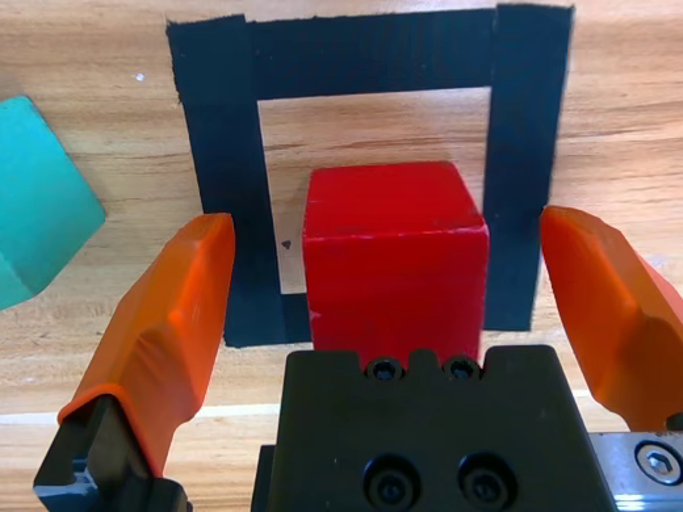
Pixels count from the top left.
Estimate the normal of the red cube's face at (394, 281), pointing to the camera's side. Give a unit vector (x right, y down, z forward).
[0.00, 0.54, -0.84]
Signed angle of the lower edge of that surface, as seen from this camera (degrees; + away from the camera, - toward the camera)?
36
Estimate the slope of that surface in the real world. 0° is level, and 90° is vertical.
2 deg
